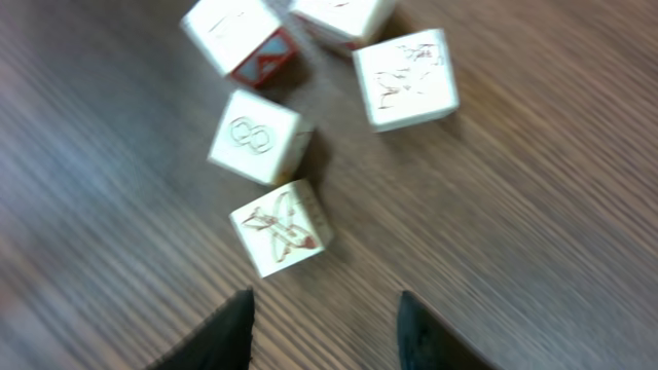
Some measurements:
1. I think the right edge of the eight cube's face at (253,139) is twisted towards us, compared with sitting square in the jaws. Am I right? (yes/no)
Yes
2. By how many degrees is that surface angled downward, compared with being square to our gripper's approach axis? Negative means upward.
-21
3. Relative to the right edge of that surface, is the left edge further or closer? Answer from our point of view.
Further
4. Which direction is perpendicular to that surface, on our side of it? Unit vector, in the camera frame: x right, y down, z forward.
[-0.14, 0.07, -0.99]
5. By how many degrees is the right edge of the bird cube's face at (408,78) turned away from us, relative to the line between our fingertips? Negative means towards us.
-8
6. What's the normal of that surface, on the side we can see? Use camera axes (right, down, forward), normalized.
[-0.14, 0.06, -0.99]
